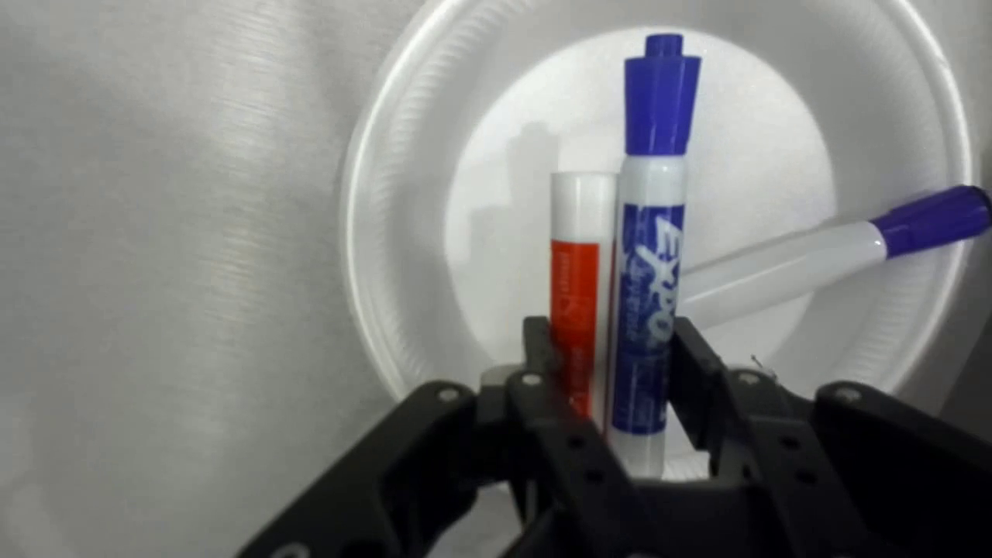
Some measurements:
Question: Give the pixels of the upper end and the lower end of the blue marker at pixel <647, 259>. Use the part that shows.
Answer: <662, 34> and <633, 476>

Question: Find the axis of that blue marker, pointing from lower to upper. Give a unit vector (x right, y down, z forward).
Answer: [0.01, -0.98, -0.21]

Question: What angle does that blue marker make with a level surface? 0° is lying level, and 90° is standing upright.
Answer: 4°

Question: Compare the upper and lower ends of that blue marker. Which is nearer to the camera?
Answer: Upper

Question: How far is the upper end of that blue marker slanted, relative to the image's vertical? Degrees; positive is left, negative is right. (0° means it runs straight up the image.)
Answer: -4

